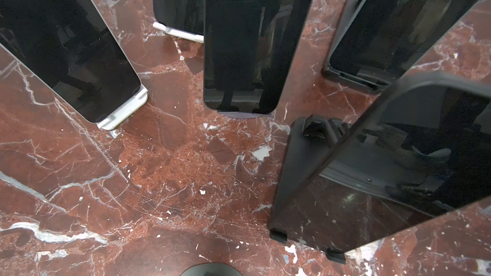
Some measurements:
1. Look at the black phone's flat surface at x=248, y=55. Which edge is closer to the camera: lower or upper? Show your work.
Normal (right, down, forward): x=0.02, y=0.68, z=-0.73
Result: upper
